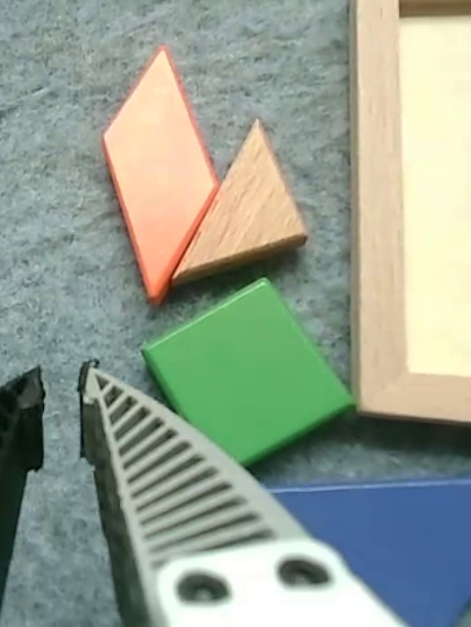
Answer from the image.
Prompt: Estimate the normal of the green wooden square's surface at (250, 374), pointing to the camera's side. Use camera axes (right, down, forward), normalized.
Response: [0.05, -0.27, -0.96]

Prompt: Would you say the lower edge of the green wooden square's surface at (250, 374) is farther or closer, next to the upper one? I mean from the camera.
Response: Closer.

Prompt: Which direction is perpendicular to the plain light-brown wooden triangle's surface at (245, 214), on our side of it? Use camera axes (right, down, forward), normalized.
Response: [0.04, -0.26, -0.96]

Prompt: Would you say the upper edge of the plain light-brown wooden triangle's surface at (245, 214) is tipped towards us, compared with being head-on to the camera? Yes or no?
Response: No.

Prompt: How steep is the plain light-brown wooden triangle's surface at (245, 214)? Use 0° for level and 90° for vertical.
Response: 0 degrees.

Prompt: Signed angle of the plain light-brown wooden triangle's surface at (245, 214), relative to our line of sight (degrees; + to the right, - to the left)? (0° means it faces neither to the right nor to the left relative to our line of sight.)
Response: 3

